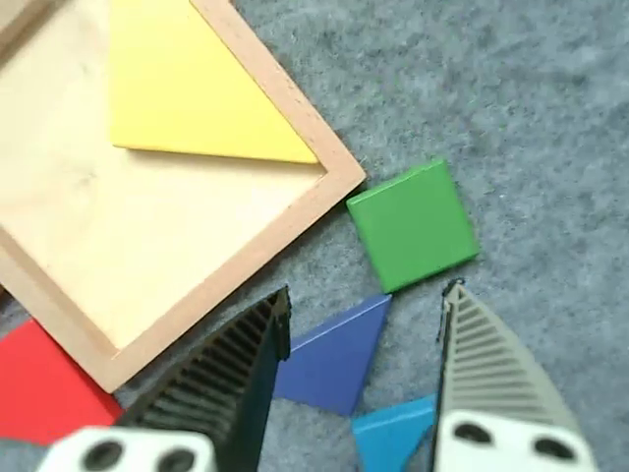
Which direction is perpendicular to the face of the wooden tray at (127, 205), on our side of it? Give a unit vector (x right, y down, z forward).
x=0.00, y=0.16, z=-0.99
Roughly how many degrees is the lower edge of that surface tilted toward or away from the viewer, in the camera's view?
away from the viewer by 6°
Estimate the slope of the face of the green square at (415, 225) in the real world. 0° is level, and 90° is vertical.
3°
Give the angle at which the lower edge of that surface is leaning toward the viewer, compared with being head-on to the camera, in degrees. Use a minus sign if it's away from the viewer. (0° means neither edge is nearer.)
-7
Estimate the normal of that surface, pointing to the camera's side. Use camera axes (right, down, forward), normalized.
x=-0.04, y=0.14, z=-0.99
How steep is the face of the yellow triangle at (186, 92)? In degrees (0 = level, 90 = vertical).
2°
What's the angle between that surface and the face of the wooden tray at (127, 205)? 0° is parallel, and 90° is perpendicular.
2°
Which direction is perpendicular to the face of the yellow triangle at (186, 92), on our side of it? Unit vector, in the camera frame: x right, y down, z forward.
x=-0.03, y=0.16, z=-0.99
